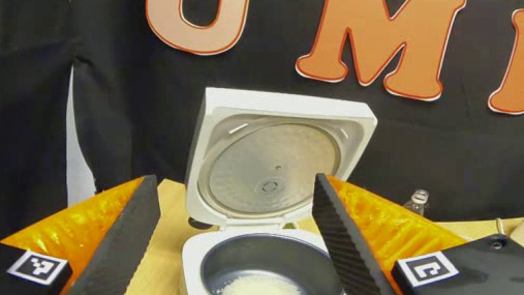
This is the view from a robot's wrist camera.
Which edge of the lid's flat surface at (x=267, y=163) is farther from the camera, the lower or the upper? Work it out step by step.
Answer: Normal (right, down, forward): [0.23, 0.63, -0.74]
Result: Lower.
